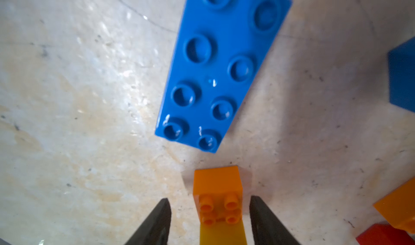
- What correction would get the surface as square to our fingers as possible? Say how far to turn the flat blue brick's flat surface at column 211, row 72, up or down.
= Turn it up by 4°.
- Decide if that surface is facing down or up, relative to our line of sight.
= Down.
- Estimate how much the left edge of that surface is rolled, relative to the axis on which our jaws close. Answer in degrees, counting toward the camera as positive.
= 3
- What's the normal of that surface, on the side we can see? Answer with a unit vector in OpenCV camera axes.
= x=0.04, y=0.48, z=-0.88
